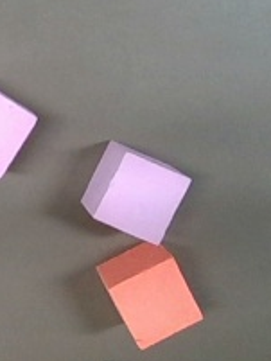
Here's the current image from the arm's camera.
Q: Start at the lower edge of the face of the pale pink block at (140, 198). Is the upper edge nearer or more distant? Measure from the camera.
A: nearer
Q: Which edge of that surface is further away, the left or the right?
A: the right edge
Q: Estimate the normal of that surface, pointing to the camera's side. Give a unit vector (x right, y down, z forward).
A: x=0.24, y=0.20, z=-0.95
